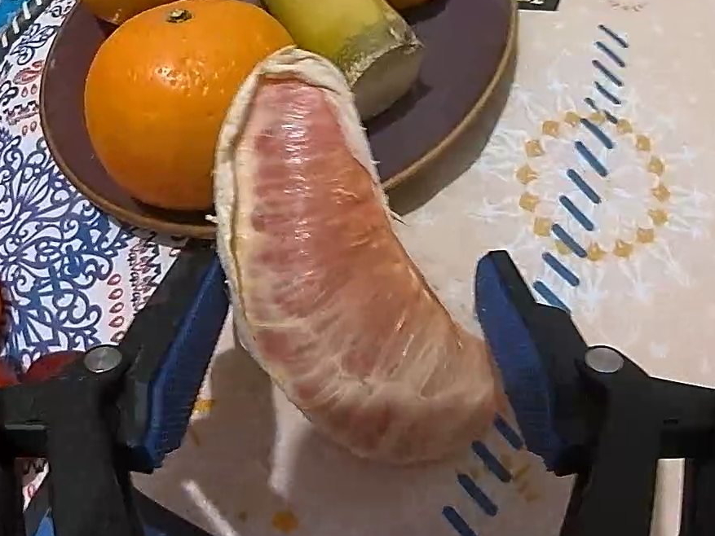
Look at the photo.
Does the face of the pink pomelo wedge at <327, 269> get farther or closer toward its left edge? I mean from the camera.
Closer

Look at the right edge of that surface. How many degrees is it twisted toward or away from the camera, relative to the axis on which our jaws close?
Away by 14 degrees

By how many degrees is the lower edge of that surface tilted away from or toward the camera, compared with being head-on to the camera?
0 degrees

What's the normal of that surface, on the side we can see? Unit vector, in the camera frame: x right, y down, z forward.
(0.27, 0.00, -0.96)

